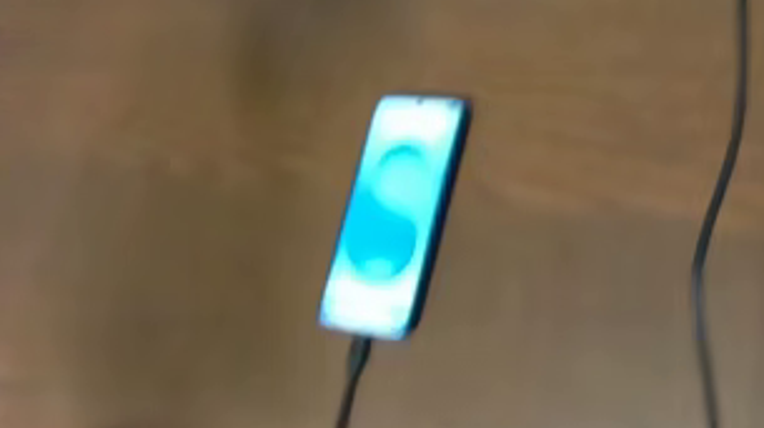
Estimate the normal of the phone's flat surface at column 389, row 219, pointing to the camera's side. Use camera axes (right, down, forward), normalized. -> x=-0.61, y=-0.26, z=-0.74
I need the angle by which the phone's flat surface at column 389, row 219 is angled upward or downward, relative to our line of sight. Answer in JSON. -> {"direction": "up", "degrees": 19}
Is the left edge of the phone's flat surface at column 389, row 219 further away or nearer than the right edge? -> Further away.
